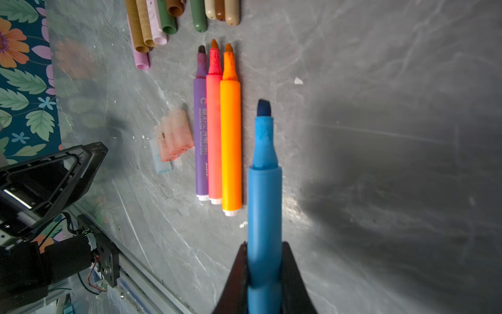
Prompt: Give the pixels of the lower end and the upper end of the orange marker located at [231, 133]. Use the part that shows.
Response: [233, 215] and [229, 43]

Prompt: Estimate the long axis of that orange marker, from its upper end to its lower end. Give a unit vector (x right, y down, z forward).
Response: x=0.01, y=0.99, z=0.15

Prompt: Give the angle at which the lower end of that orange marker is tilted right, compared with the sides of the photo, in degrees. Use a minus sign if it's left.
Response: 1

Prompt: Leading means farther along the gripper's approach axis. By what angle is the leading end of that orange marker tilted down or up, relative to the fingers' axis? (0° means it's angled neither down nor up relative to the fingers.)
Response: Up by 70 degrees.

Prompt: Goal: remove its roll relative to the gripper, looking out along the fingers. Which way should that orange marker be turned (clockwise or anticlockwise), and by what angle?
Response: 0 degrees.

